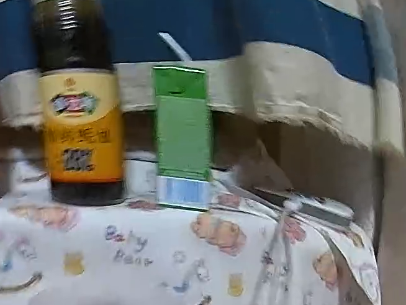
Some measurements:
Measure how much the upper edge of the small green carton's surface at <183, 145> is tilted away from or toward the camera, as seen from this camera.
Toward by 2°.
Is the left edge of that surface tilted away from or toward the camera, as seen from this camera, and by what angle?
Toward by 4°.
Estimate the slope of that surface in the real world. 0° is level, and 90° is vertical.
88°.
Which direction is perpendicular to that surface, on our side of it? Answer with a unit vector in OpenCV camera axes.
x=0.12, y=0.04, z=-0.99
